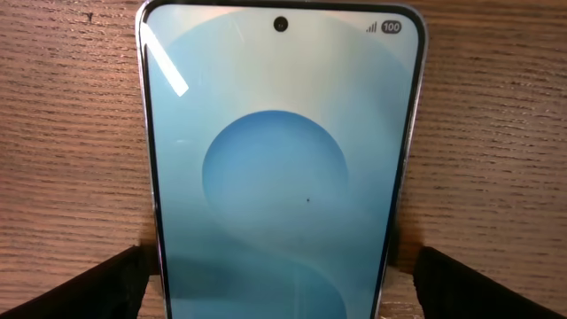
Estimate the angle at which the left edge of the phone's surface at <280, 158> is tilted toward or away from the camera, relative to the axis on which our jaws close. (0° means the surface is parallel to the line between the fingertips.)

0°

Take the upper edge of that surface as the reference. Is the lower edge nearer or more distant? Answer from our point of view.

more distant

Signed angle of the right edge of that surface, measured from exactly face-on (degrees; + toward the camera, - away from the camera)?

0

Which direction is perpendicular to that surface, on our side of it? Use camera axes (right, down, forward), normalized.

(0.00, 0.28, -0.96)

